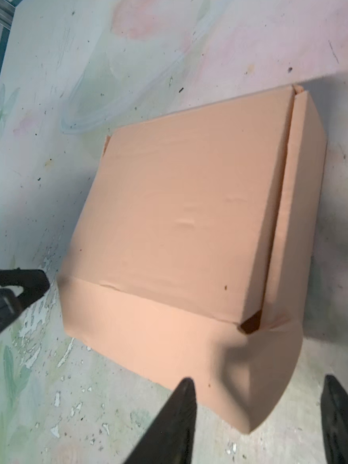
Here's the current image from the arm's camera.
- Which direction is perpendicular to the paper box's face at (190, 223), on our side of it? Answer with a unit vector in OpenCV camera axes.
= [-0.69, -0.33, -0.64]
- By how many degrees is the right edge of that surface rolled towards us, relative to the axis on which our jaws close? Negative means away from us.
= 29
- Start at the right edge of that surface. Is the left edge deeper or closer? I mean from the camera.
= Deeper.
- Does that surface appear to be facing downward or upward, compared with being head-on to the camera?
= Upward.
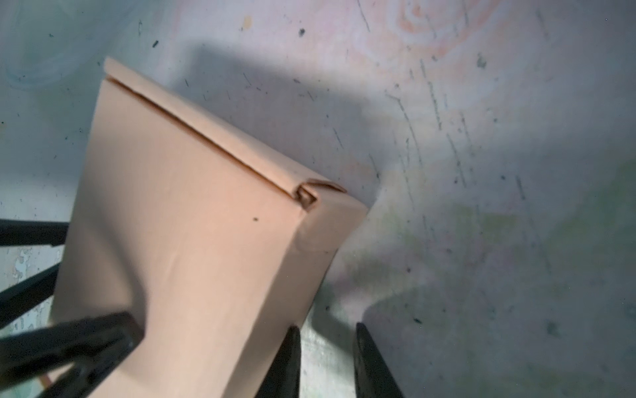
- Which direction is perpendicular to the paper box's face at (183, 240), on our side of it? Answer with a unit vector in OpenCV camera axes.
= [-0.38, -0.03, -0.93]
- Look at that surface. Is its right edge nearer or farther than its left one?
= Nearer.
